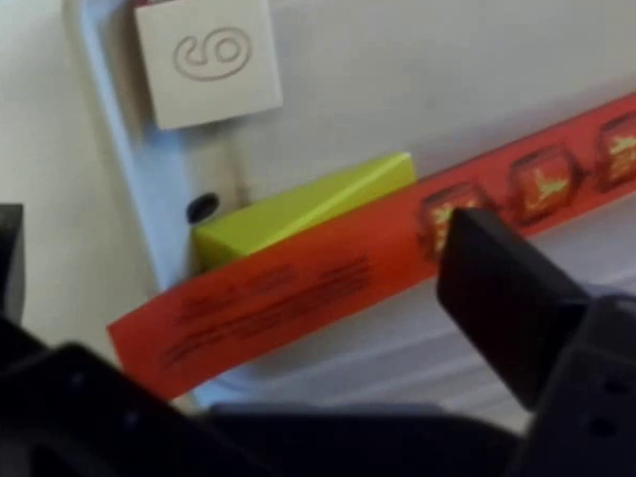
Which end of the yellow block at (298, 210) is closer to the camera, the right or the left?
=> Left.
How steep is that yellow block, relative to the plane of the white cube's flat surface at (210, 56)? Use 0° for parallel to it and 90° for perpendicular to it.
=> 9°.
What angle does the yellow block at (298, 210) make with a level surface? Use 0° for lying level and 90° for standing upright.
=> 8°.
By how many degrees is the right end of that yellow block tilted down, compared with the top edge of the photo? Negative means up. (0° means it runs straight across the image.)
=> -22
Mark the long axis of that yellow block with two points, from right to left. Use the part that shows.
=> (414, 162) and (189, 254)
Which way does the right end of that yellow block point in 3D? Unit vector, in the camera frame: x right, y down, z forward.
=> (0.88, -0.39, 0.27)
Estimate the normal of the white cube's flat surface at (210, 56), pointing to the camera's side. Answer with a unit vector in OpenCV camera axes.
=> (0.26, 0.42, -0.87)
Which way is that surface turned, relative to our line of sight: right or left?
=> Right.
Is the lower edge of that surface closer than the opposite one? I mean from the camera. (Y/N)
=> N
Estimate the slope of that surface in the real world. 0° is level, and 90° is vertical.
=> 3°.
